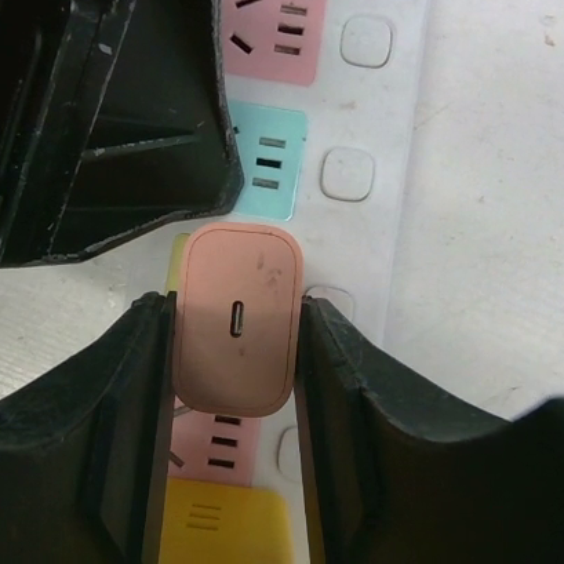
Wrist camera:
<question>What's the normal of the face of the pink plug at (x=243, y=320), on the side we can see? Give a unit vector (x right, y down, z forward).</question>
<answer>(0.13, 0.01, -0.99)</answer>
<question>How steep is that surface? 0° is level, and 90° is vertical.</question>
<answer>3 deg</answer>
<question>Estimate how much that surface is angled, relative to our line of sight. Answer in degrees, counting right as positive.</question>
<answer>4</answer>
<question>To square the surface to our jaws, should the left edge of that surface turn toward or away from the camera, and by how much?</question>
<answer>turn it away from the camera by 4 deg</answer>
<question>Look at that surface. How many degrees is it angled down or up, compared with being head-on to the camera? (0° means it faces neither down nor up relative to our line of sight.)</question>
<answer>down by 4 deg</answer>
